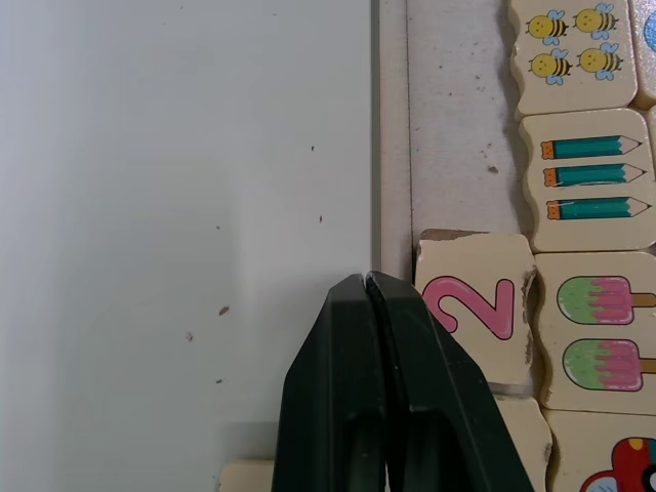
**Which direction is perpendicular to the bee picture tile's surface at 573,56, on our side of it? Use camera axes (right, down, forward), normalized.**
[-0.23, -0.21, -0.95]

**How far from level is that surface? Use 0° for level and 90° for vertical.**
2°.

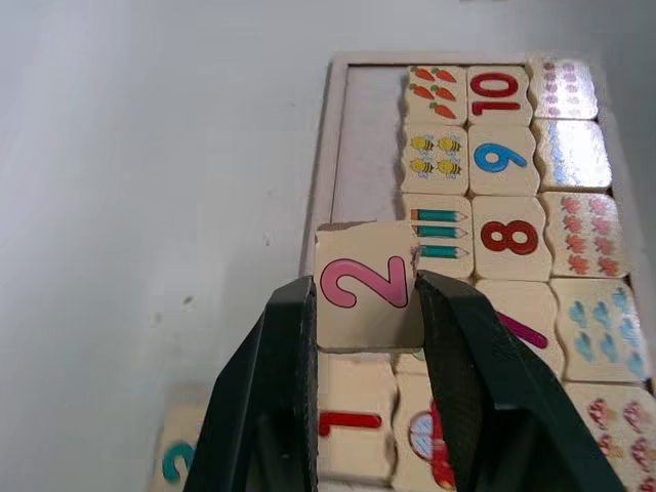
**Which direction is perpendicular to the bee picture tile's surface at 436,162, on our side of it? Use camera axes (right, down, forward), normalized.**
[-0.09, -0.42, -0.90]

